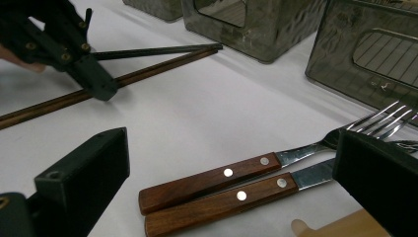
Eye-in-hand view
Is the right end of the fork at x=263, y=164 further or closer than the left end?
Further
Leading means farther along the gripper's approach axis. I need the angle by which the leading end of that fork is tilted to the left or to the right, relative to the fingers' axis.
Right by 75°
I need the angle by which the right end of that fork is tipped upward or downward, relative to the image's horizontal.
Up by 19°
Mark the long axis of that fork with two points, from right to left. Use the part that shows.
x=414, y=112 and x=139, y=205
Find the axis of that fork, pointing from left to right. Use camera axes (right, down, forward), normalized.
(0.95, -0.26, 0.19)
